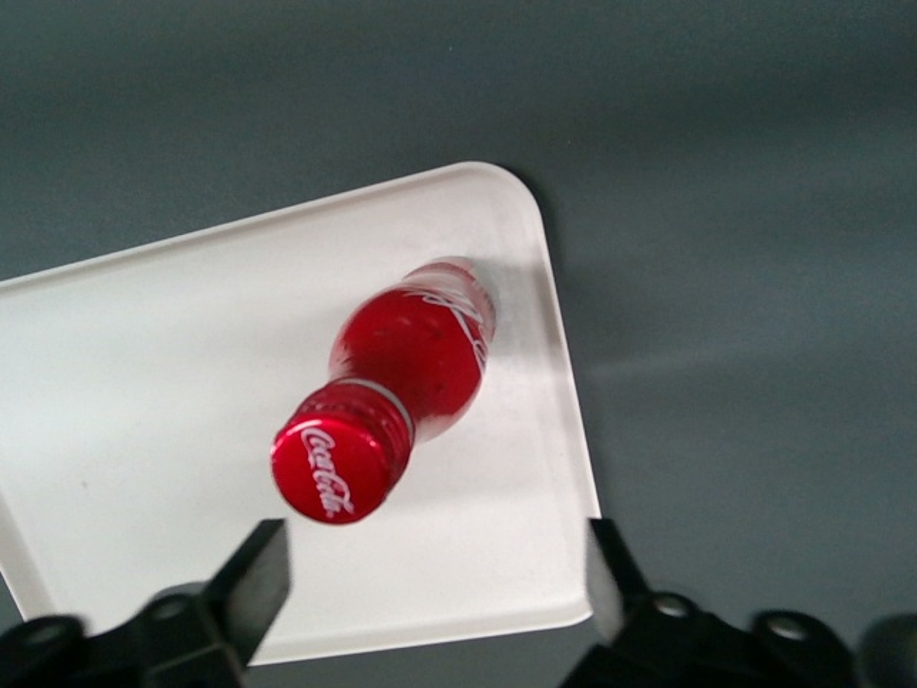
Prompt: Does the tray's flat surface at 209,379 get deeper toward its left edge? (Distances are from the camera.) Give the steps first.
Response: Normal (right, down, forward): [-0.09, 0.24, -0.97]
Result: yes

